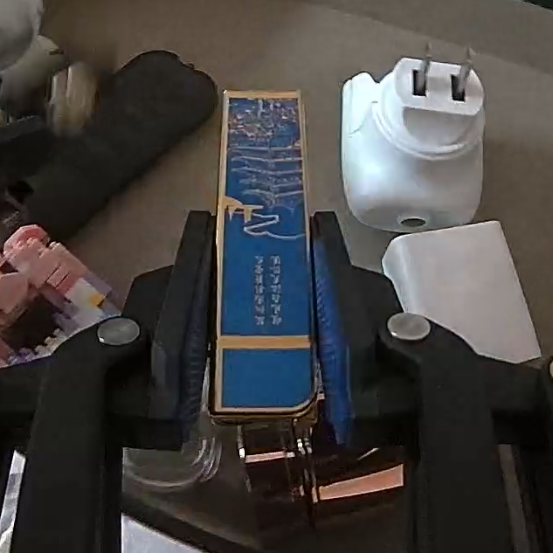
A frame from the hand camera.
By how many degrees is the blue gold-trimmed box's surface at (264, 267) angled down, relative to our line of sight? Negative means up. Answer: -30
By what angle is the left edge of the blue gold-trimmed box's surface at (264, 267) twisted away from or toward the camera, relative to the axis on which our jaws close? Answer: toward by 2 degrees
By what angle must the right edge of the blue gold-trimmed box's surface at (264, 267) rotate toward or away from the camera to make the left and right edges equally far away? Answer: turn it toward the camera by 4 degrees
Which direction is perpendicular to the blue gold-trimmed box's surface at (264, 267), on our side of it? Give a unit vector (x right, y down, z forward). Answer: x=0.07, y=-0.49, z=-0.87
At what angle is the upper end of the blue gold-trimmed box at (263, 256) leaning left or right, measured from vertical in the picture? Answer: left by 1 degree
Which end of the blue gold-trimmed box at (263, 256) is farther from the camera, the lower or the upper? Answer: upper
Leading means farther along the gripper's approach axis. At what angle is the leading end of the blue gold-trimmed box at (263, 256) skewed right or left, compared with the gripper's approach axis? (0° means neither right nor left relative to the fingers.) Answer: 0 degrees
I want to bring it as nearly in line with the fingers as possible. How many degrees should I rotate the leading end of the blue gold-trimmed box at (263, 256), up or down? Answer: turn it down by 26 degrees
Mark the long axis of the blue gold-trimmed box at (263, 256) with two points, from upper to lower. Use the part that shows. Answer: (261, 92) and (266, 419)
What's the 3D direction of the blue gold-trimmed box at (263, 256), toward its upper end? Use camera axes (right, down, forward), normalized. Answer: x=-0.03, y=-0.87, z=0.49
